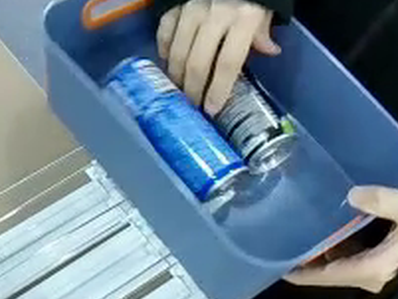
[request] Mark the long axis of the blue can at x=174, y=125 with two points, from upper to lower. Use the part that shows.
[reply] x=121, y=61 and x=226, y=189
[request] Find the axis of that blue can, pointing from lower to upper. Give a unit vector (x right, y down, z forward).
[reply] [-0.58, -0.72, 0.37]
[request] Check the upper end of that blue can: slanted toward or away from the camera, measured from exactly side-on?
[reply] away
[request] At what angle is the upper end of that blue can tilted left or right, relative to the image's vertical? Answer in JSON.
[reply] {"direction": "left", "degrees": 39}
